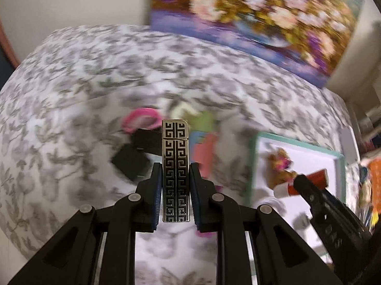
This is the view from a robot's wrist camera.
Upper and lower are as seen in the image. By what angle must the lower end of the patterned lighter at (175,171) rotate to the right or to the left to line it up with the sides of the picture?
turn it left by 1 degree
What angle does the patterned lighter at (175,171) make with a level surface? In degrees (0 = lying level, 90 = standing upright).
10 degrees
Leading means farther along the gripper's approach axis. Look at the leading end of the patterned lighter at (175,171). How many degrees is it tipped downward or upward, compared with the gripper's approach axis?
up by 57 degrees
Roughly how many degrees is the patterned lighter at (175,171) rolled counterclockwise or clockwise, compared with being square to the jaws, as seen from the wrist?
CCW by 1 degree
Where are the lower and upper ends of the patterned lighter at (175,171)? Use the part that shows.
(176,222) and (175,119)
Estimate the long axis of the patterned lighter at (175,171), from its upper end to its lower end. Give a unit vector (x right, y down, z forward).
(0.03, 0.98, -0.20)
